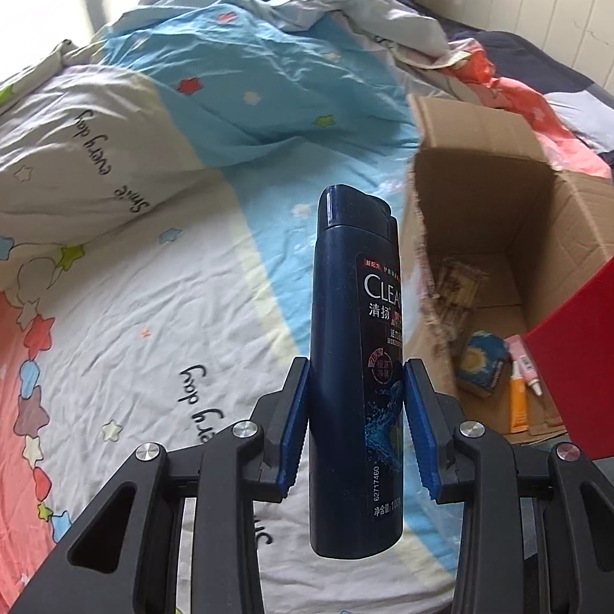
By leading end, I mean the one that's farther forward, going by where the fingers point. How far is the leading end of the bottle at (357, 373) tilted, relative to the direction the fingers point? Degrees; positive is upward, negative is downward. 53
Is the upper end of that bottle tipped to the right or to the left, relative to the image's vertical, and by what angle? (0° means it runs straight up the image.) To the right by 2°
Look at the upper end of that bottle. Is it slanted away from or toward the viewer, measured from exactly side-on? Away from the viewer
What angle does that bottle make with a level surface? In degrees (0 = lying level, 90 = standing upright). 9°
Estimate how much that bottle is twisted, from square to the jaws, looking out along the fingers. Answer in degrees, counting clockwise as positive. 2
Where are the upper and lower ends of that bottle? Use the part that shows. (362, 184) and (351, 559)
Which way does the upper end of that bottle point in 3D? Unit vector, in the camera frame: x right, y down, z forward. x=0.08, y=-0.95, z=0.29
